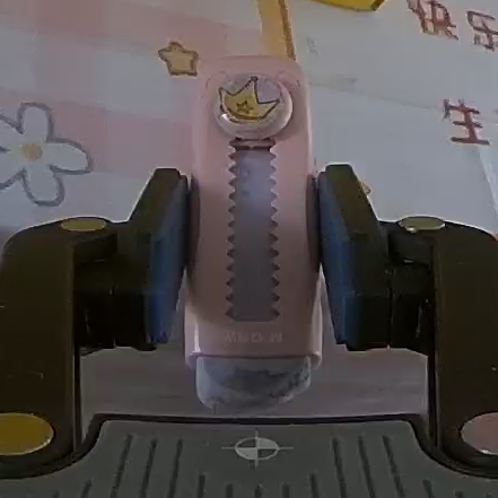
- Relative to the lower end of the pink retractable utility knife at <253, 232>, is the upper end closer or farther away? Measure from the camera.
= Farther away
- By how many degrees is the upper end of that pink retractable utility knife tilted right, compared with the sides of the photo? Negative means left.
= 0
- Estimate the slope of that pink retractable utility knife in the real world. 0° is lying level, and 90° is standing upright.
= 15 deg
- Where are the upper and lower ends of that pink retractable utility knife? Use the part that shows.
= <254, 54> and <252, 408>
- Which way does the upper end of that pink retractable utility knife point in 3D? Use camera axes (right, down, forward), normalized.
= (0.01, -0.98, 0.18)
